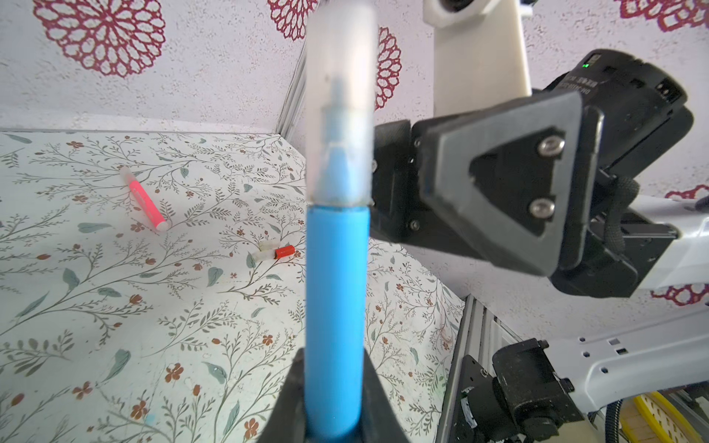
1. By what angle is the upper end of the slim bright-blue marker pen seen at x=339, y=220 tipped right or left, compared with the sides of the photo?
1° left
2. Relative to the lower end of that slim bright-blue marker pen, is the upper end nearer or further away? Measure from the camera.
Nearer
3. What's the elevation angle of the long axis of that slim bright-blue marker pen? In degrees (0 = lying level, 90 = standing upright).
52°
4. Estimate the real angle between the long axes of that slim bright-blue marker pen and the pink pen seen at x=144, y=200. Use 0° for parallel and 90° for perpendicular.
53°
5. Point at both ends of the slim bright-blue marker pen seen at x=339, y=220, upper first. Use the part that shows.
x=335, y=0 and x=341, y=441
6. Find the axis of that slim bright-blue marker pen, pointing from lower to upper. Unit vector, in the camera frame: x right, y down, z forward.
(0.00, -0.99, -0.17)
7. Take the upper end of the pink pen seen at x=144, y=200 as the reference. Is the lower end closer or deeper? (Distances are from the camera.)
Closer
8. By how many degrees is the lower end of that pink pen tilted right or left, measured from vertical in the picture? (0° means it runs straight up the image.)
34° right
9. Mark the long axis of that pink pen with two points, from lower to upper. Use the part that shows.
x=164, y=231 and x=121, y=166
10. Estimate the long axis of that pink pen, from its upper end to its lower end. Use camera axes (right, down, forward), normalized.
(0.72, 0.65, -0.25)
